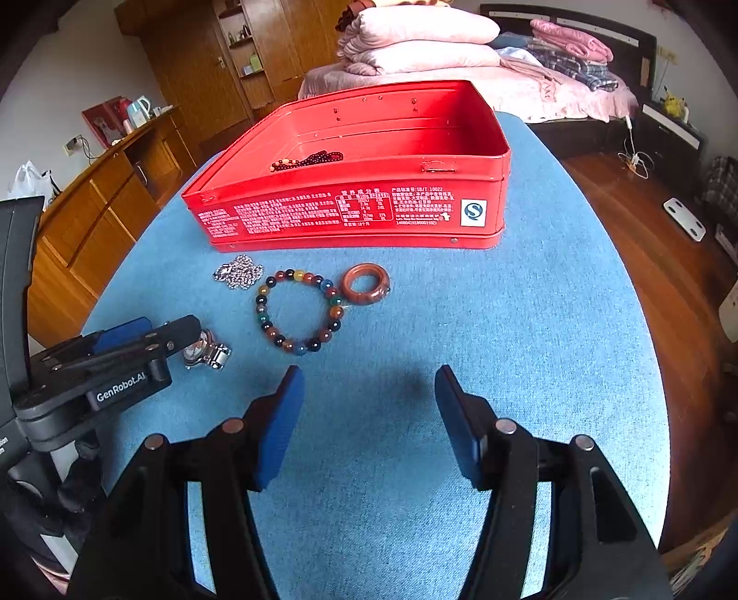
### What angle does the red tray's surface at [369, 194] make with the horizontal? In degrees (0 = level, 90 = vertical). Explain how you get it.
Normal (right, down, forward): [-0.19, 0.80, -0.56]
Up: [-0.19, -0.58, -0.79]
Result: 89 degrees

